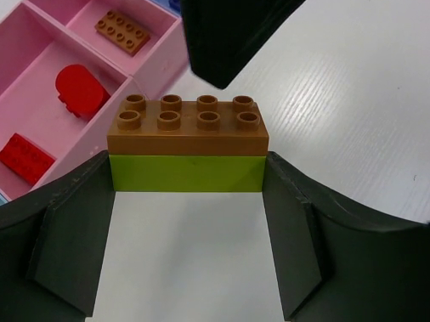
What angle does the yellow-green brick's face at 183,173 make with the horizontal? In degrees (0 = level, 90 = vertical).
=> 46 degrees
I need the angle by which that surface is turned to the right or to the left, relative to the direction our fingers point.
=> Right by 1 degree
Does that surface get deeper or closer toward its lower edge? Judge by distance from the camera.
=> Deeper
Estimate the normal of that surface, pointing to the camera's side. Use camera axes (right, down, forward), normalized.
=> x=0.05, y=0.54, z=-0.84
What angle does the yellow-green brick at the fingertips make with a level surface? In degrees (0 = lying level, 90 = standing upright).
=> 9 degrees
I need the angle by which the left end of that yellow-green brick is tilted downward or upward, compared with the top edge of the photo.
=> Up by 1 degree
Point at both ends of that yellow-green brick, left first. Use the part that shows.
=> 109,172 and 265,176
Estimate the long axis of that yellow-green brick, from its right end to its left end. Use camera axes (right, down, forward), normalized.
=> x=-1.00, y=-0.02, z=-0.08
